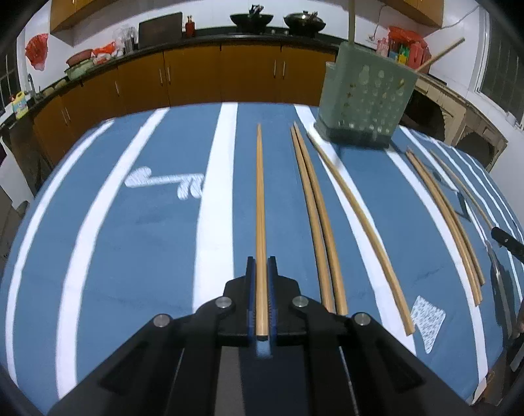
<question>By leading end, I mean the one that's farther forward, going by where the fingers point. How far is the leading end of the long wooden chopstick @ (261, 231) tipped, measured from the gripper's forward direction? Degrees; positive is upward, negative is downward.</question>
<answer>30</answer>
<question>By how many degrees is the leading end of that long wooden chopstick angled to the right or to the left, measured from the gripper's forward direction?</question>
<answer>1 degree left</answer>
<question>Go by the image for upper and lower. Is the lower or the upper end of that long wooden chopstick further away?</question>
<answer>upper</answer>
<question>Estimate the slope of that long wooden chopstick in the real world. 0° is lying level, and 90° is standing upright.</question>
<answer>6 degrees</answer>
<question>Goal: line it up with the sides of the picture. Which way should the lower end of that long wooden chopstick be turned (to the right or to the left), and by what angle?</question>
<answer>turn it 1 degree left</answer>
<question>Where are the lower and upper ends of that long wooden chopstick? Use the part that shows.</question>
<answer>(263, 339) and (258, 123)</answer>
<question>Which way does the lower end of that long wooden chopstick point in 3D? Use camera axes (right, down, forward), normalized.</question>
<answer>[0.02, 0.69, -0.73]</answer>
